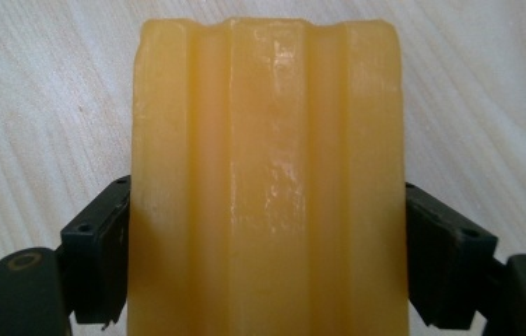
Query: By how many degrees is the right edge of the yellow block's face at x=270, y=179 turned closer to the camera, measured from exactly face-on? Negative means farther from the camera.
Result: -7
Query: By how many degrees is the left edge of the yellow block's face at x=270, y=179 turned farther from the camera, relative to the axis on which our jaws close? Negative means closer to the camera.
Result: 1
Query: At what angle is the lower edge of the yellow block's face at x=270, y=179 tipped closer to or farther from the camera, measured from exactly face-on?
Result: Closer by 1°.
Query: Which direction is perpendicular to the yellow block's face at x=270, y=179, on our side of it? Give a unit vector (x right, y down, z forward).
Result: x=0.09, y=-0.06, z=-0.99
